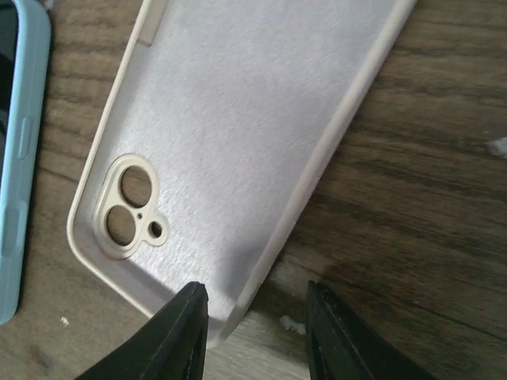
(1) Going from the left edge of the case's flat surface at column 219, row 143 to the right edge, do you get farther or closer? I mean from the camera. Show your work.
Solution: Normal (right, down, forward): x=-0.34, y=0.06, z=-0.94
Result: closer
